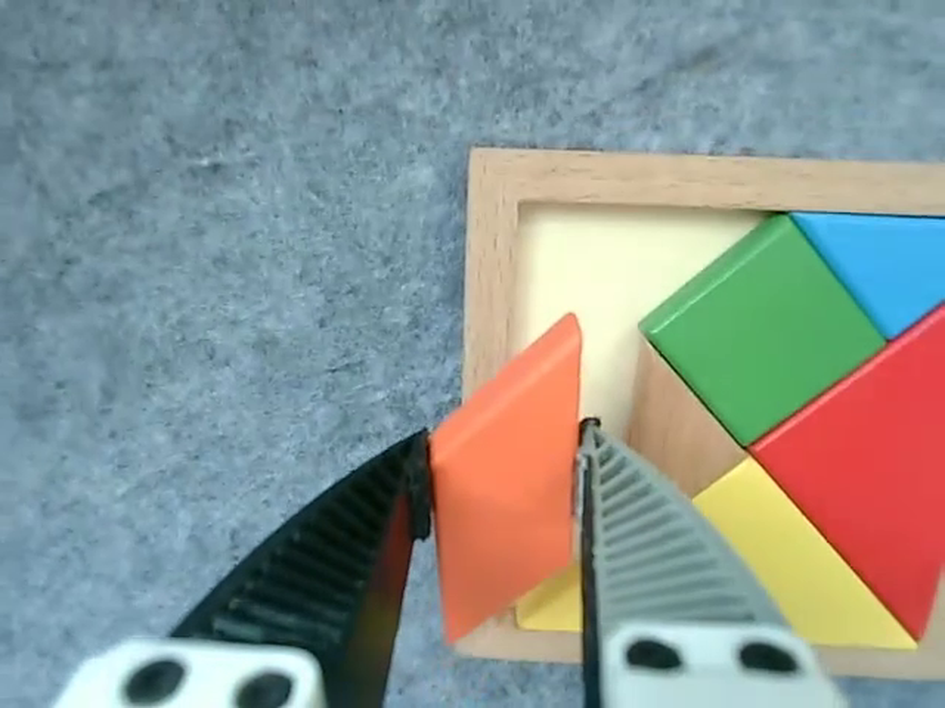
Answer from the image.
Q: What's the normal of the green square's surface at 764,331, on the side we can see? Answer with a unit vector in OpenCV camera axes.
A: x=-0.03, y=0.27, z=-0.96
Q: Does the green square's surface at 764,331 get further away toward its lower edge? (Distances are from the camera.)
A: yes
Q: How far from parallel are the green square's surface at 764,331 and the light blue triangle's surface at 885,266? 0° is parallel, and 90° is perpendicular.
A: 1°
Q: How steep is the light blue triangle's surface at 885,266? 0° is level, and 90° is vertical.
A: 1°
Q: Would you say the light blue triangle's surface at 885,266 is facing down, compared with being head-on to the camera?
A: yes
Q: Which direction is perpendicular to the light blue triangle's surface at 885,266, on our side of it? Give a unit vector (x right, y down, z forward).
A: x=-0.04, y=0.28, z=-0.96
